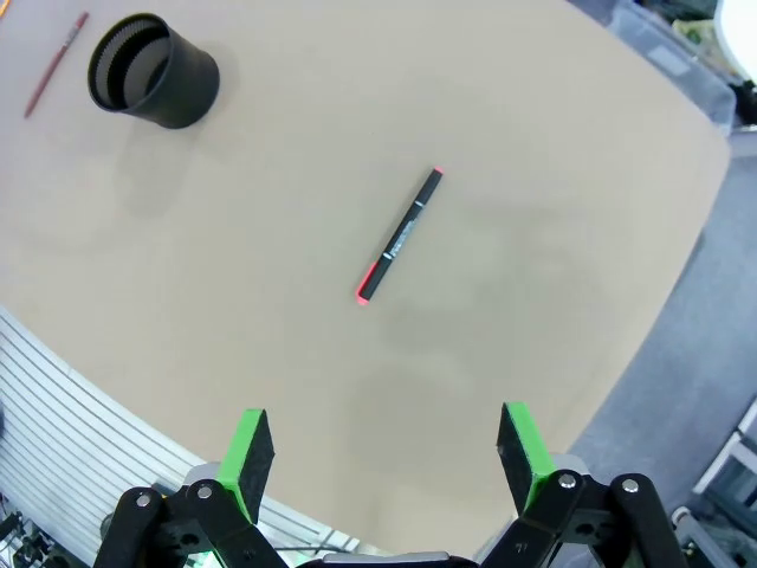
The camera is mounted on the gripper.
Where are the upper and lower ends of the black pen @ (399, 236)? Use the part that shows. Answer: (441, 169) and (358, 303)
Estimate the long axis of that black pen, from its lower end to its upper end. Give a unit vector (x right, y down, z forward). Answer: (0.52, -0.84, -0.16)
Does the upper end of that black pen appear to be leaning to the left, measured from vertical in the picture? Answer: No.
